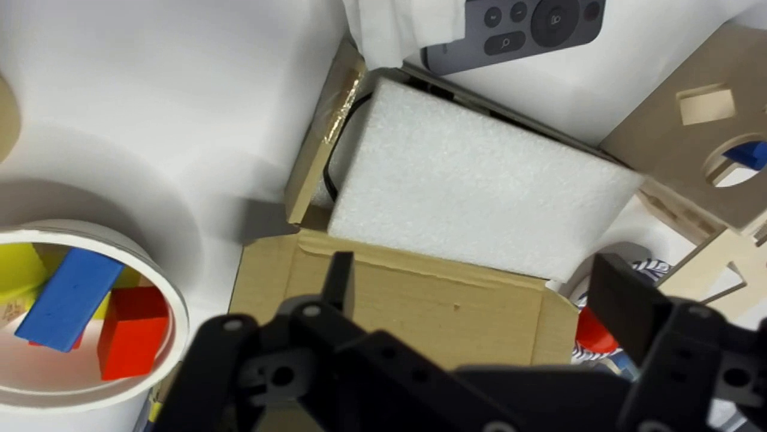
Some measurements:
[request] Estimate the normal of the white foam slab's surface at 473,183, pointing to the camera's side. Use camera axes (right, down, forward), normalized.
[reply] [0.22, 0.49, -0.84]
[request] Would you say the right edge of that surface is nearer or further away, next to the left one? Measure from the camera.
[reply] Further away
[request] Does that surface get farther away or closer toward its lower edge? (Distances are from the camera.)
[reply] Farther away
